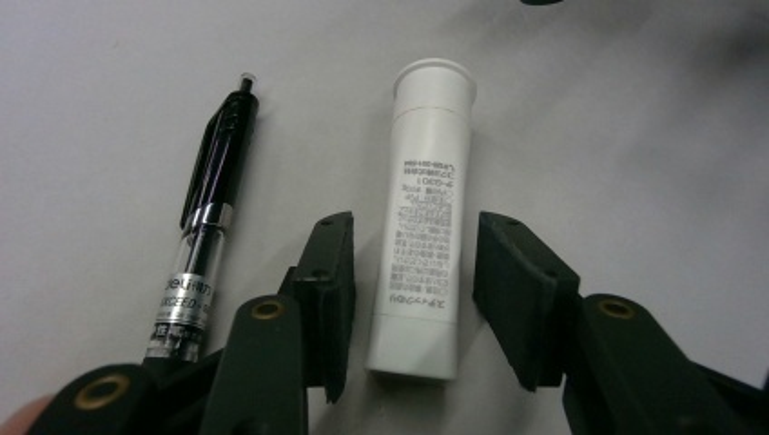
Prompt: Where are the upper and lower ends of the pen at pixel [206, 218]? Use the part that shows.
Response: [241, 71] and [169, 376]

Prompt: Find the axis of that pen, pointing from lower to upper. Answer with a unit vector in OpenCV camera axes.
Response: (-0.01, -0.87, 0.49)

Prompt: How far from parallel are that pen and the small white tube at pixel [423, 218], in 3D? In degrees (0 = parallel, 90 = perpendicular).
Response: 9 deg

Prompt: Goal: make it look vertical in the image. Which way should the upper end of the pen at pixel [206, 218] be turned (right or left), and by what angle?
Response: turn it 13 deg left

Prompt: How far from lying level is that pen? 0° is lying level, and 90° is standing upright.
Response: 0 deg

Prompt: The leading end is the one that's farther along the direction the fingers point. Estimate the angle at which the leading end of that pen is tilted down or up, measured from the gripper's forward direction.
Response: 43 deg up

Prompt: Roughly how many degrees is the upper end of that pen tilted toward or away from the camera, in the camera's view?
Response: 30 deg away

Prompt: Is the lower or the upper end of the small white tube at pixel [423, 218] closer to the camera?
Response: lower

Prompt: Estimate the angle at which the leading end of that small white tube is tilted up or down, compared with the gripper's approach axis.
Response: 47 deg up

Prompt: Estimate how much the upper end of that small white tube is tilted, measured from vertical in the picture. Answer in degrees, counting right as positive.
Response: 6

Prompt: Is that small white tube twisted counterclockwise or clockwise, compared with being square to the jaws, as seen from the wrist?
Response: clockwise

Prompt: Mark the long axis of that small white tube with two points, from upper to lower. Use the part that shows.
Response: [439, 60] and [406, 374]

